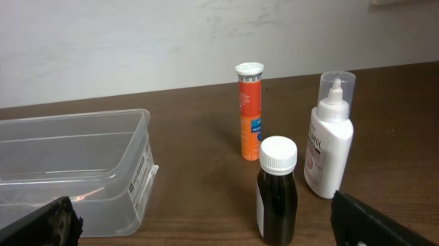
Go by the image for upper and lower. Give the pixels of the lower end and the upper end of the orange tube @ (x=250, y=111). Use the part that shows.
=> (x=251, y=160) and (x=250, y=62)
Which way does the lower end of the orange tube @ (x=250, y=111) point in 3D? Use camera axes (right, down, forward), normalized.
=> [0.08, 0.82, 0.57]
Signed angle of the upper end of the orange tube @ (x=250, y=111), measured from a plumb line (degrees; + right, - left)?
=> 1
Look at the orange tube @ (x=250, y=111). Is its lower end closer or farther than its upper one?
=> farther
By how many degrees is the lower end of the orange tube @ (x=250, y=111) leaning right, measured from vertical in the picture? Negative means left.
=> 1
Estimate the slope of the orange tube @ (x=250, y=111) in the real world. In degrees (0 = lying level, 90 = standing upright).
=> 87°
